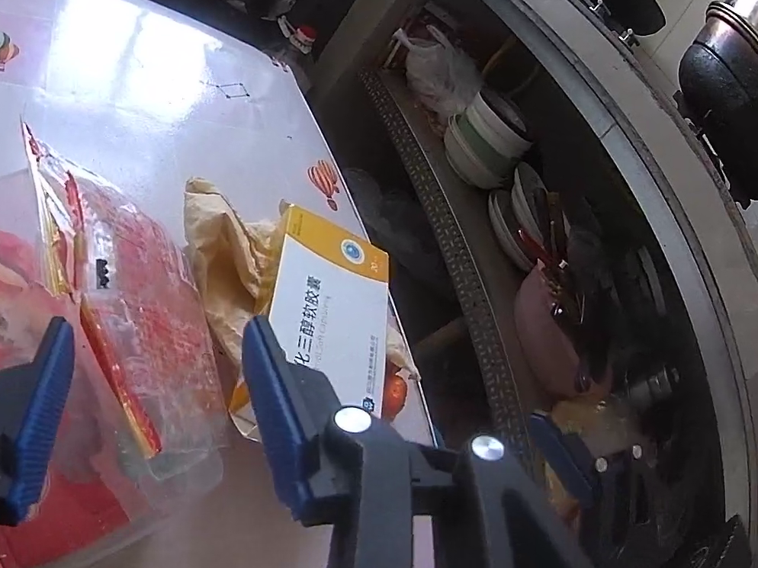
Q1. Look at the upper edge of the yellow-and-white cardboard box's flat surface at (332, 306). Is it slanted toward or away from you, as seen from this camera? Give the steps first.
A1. Normal (right, down, forward): (0.63, -0.48, -0.60)
Result: Away.

